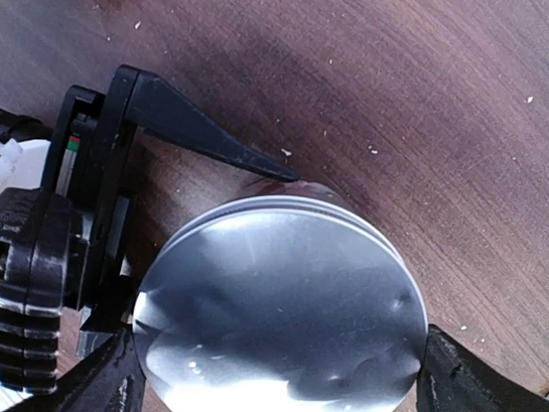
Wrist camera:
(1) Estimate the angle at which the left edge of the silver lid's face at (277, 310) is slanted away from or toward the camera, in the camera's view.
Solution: 0 degrees
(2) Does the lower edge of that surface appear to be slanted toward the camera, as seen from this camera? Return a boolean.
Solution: false
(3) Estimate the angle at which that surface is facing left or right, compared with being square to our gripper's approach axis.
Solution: 0 degrees
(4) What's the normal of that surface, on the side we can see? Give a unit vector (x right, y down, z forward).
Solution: (-0.01, 0.15, -0.99)
